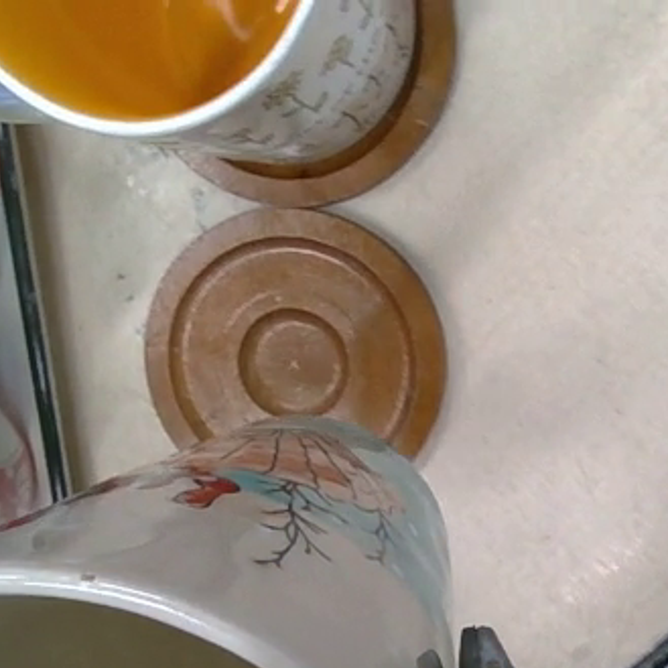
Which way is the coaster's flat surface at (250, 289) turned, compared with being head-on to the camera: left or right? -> Left.
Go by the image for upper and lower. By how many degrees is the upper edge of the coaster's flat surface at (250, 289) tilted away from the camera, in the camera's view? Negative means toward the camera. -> -7
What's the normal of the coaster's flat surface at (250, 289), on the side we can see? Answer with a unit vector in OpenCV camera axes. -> x=-0.22, y=0.15, z=-0.96
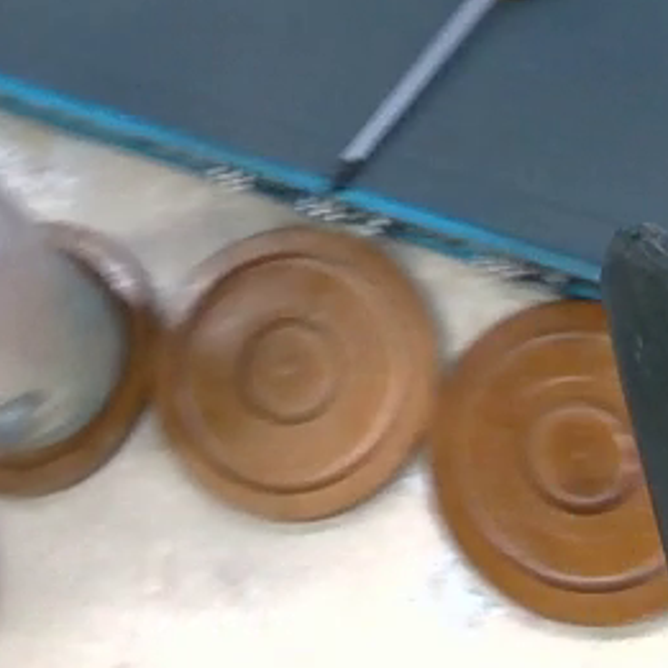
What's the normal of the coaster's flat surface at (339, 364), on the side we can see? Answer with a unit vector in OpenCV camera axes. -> x=-0.20, y=-0.23, z=-0.95
